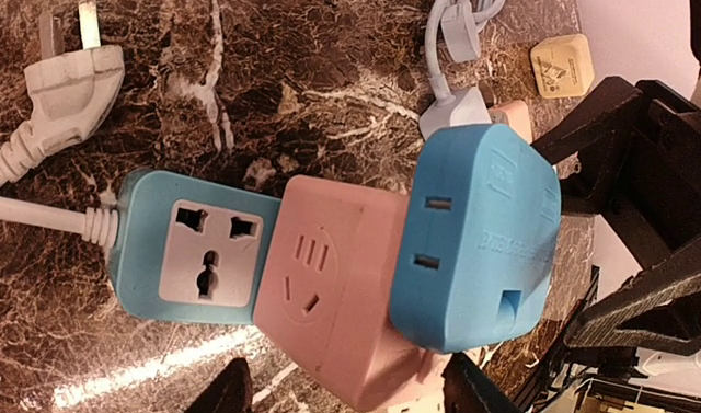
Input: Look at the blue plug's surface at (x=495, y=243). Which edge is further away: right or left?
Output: right
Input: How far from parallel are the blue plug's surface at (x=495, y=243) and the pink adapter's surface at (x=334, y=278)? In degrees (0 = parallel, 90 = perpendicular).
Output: 88°
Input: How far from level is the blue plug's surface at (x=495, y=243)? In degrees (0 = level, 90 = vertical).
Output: 1°
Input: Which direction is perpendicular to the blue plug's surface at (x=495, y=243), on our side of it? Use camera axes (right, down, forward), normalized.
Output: x=0.64, y=0.09, z=-0.77
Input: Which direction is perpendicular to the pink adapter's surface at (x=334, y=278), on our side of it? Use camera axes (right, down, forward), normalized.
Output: x=-0.72, y=-0.22, z=-0.66
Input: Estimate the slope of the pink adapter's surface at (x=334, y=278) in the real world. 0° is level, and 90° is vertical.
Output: 89°
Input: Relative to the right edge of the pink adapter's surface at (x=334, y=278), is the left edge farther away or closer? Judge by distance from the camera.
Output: farther away
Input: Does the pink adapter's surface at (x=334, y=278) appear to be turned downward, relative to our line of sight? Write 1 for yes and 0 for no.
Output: 0
